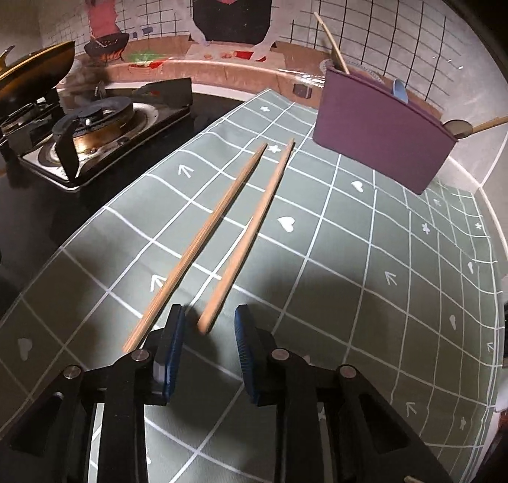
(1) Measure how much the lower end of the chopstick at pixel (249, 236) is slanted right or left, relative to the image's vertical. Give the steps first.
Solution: Ends: lower (200, 332); upper (293, 139)
Result: Left by 26°.
